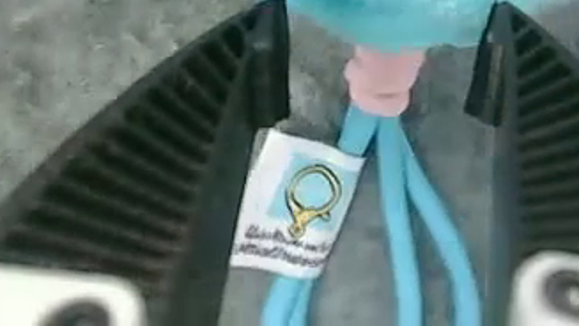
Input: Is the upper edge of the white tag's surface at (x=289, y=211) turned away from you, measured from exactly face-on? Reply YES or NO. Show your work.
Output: Normal (right, down, forward): (0.03, 0.35, -0.94)
Result: NO
